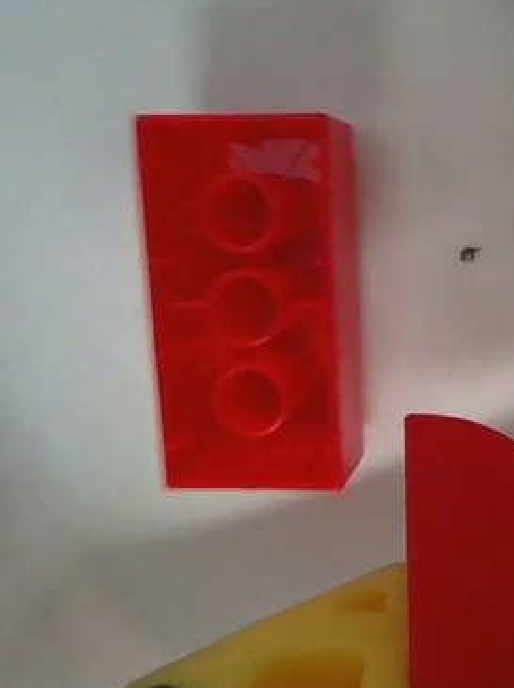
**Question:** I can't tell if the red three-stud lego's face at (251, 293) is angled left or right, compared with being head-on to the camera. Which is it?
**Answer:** left

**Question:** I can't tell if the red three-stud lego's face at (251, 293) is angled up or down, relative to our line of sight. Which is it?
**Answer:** down

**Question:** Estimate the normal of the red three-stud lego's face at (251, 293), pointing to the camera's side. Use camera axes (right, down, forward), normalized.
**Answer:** x=-0.39, y=0.21, z=-0.90

